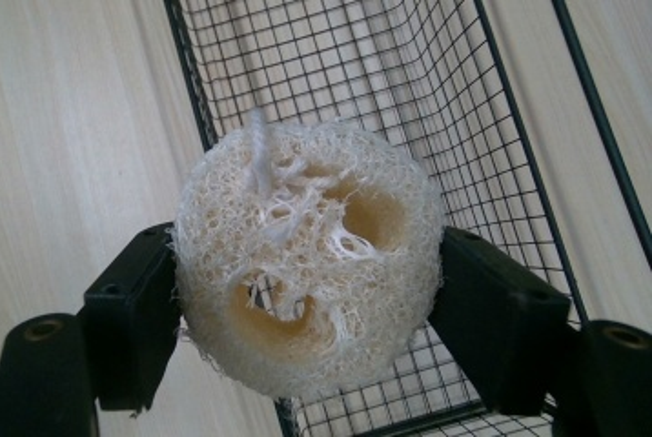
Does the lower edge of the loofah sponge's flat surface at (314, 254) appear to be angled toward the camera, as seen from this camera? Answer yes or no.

No

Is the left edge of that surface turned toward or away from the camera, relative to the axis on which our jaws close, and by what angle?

4° toward

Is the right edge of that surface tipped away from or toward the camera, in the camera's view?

Away

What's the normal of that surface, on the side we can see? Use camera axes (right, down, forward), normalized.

(0.22, 0.12, -0.97)

